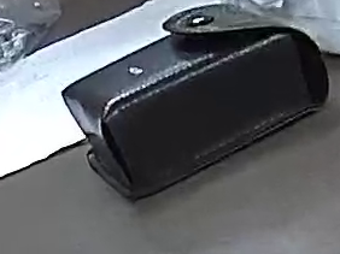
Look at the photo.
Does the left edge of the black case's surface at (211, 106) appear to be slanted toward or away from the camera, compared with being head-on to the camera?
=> Toward
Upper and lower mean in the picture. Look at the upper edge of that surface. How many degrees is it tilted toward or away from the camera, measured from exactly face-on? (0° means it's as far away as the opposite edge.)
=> Toward by 8 deg
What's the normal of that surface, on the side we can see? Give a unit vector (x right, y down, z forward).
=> (0.32, 0.15, -0.93)
